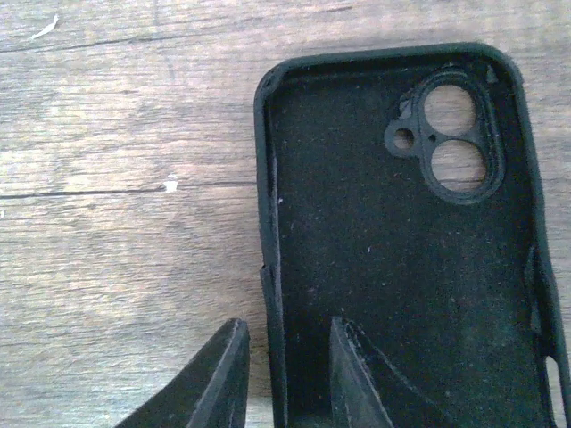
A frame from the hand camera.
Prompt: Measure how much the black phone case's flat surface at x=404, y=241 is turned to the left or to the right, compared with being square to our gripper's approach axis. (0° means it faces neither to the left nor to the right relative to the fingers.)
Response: 0 degrees

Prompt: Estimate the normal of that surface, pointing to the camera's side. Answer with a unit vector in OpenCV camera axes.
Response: [-0.01, -0.10, -0.99]

